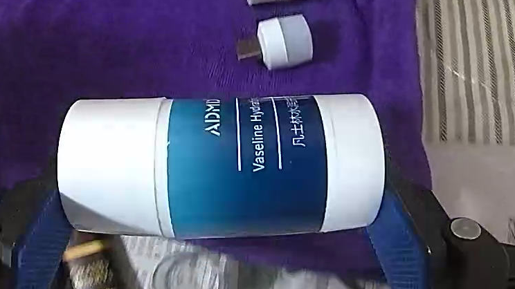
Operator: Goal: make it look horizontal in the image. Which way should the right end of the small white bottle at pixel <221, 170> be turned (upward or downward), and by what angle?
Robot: turn it down by 1 degree
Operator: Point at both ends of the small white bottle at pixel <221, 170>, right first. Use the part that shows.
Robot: <384, 162> and <57, 165>
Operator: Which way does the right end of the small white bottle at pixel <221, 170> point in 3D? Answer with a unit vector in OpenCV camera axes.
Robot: [1.00, -0.02, 0.06]
